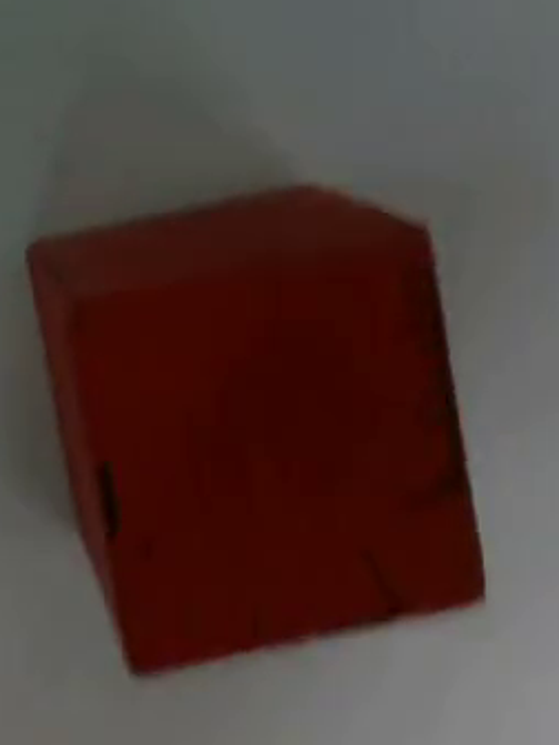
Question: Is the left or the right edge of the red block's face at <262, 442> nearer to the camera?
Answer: Left

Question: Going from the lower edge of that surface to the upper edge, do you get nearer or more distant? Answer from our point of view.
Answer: Nearer

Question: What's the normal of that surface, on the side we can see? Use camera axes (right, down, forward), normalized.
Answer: (0.27, 0.20, -0.94)

